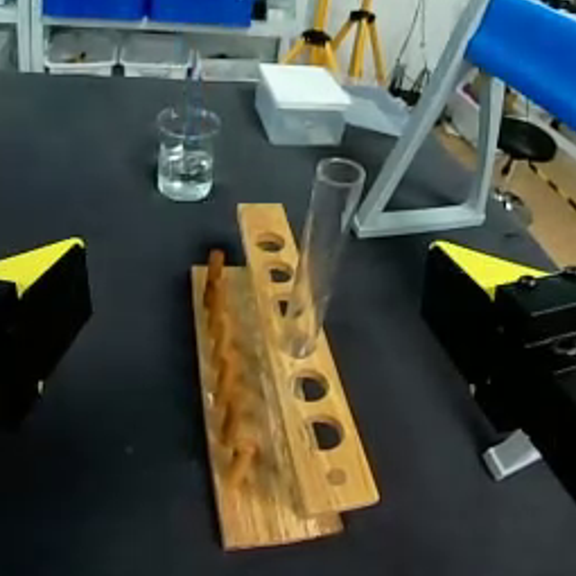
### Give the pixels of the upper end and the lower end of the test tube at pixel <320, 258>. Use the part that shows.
<343, 158> and <294, 356>

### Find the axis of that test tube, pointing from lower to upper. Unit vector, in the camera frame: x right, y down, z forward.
[0.12, -0.64, -0.76]

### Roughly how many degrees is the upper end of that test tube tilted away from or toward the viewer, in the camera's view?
Toward by 48°.

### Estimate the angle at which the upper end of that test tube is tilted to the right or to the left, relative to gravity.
Left by 1°.

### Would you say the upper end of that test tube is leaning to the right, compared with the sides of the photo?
Yes.

